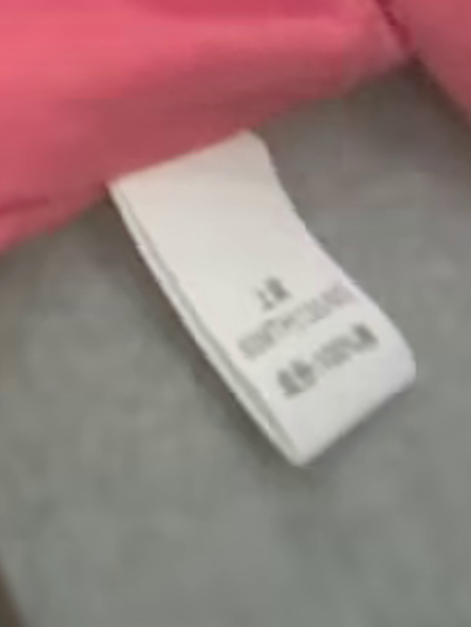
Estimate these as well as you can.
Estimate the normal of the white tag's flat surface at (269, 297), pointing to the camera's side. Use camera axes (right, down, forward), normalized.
x=0.55, y=-0.41, z=-0.72
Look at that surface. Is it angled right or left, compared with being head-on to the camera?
right
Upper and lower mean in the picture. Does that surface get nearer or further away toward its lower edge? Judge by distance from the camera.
nearer
